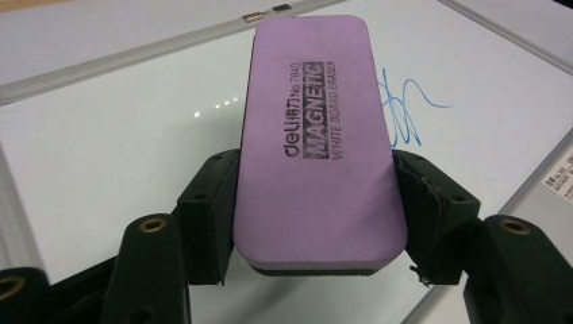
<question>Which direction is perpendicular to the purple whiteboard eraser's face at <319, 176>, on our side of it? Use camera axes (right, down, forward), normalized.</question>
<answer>(0.02, -0.45, -0.89)</answer>
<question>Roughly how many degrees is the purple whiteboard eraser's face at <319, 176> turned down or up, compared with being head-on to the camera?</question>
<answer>Up by 24°</answer>
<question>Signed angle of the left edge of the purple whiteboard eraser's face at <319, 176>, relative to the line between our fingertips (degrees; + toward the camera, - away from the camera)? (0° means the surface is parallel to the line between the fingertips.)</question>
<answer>1</answer>
